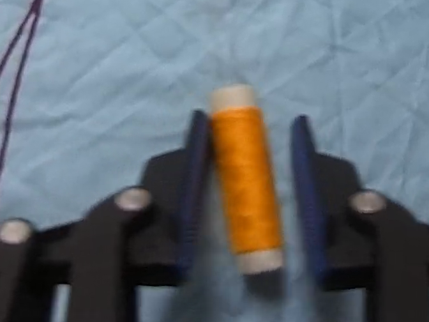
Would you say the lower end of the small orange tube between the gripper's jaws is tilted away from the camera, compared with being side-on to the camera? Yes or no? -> no
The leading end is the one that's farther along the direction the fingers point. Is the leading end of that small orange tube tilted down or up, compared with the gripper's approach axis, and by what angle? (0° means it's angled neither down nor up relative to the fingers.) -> up by 45°
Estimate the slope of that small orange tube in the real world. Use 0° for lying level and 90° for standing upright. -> 5°
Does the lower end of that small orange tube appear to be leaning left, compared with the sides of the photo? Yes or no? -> no
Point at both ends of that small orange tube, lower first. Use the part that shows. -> (261, 272) and (231, 85)
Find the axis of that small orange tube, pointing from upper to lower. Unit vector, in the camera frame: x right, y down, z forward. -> x=0.13, y=0.97, z=-0.21
